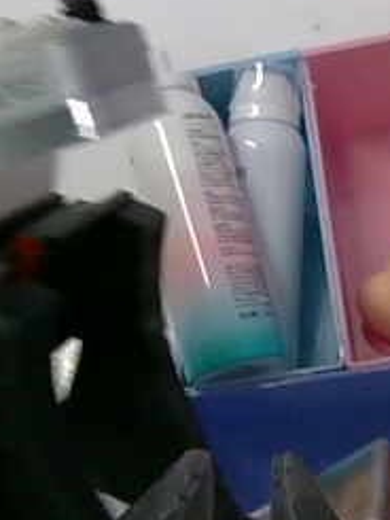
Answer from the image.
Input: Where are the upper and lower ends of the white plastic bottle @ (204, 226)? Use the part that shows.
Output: (170, 65) and (237, 379)
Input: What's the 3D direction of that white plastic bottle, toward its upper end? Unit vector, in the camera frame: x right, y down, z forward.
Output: [-0.19, -0.93, 0.31]
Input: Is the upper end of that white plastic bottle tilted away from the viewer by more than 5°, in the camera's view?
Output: yep
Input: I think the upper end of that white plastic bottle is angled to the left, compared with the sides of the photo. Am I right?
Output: yep
